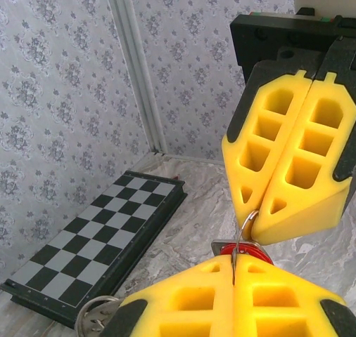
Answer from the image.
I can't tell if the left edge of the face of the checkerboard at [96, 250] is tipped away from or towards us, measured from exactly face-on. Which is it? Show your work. Normal (right, down, forward): [-0.18, -0.81, -0.56]
Result: away from us
